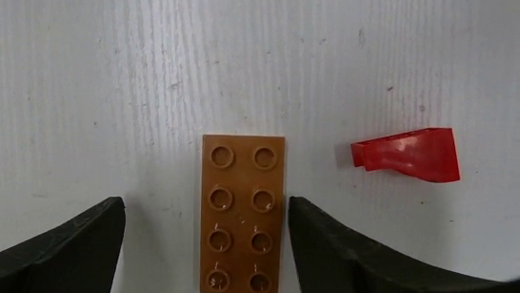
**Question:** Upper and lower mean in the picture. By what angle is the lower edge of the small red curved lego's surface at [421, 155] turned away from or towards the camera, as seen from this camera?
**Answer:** away by 4 degrees

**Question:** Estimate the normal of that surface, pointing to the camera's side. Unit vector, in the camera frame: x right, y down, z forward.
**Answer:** x=-0.04, y=0.04, z=-1.00

